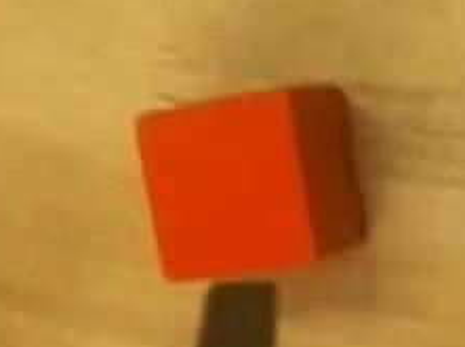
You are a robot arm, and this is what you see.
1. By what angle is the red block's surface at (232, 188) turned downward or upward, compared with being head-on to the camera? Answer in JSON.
{"direction": "down", "degrees": 6}
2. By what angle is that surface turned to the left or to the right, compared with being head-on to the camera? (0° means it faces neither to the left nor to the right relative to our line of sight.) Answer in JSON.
{"direction": "left", "degrees": 23}
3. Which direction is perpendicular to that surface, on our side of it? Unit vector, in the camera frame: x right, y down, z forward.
x=-0.39, y=0.08, z=-0.92
